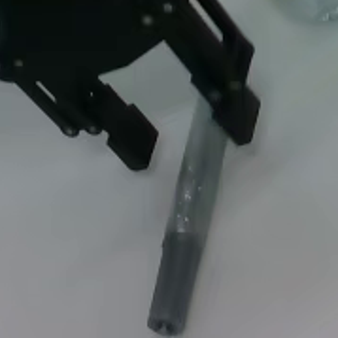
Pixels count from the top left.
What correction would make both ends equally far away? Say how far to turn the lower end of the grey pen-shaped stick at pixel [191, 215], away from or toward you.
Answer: Turn it 37 degrees away from me
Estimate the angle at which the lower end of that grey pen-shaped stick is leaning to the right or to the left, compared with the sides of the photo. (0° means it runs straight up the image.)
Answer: 12 degrees left
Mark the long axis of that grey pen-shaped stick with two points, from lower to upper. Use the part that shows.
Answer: [164, 335] and [216, 102]
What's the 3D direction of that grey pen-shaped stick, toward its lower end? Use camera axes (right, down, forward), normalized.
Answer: [-0.20, 0.76, -0.62]
